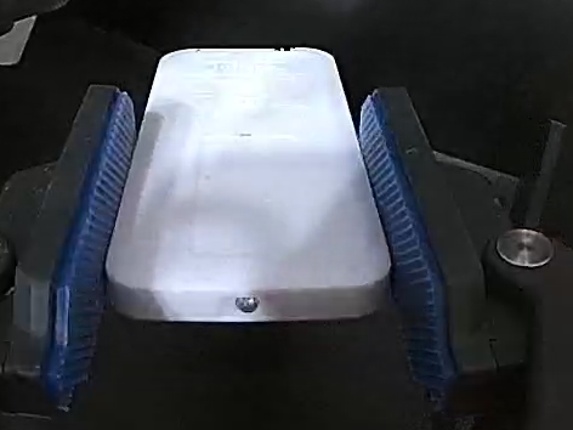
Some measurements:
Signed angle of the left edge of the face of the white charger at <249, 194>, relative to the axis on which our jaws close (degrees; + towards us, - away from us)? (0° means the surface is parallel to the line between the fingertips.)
-1
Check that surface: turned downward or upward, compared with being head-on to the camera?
up
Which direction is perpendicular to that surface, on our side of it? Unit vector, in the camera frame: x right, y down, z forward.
(0.02, -0.61, -0.79)
